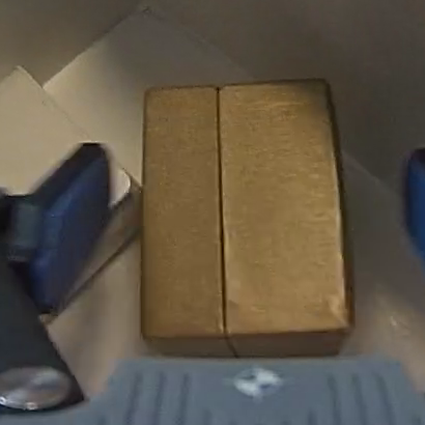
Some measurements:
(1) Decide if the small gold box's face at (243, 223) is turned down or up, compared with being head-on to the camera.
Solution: up
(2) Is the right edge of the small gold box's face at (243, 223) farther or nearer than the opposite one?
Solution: nearer
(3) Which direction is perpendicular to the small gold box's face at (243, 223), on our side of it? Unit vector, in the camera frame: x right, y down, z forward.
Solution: [-0.19, -0.26, -0.95]
